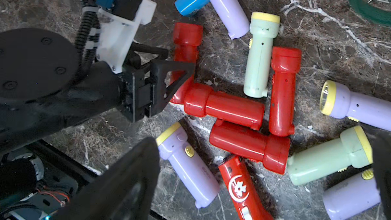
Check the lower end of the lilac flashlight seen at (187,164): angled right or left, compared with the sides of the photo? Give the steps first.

Ends: lower (212,200); upper (164,131)
Result: Right

